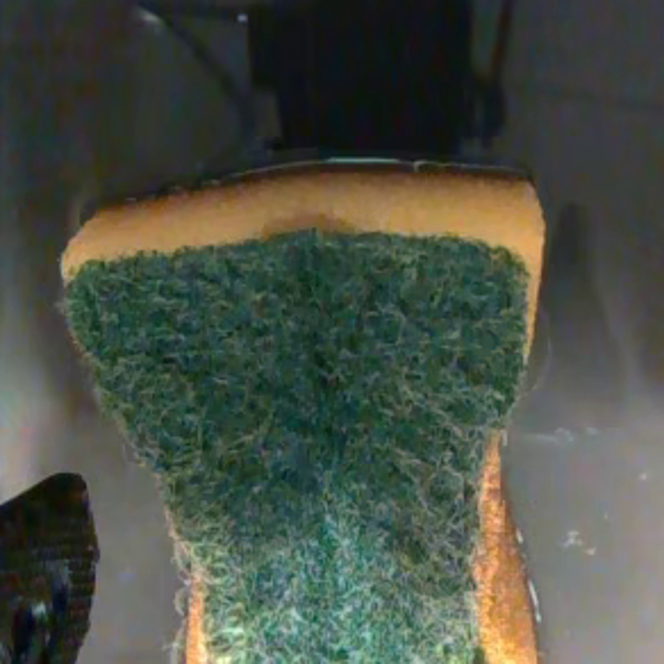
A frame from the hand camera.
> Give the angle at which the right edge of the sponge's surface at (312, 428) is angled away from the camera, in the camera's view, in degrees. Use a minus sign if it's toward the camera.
-6
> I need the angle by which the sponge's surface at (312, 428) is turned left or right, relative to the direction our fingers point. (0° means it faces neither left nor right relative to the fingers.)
0 degrees
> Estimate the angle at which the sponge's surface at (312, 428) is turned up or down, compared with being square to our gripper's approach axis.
up by 14 degrees
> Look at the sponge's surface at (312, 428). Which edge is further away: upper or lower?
lower
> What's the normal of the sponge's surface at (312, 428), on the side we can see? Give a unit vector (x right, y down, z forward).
[-0.08, 0.30, -0.95]
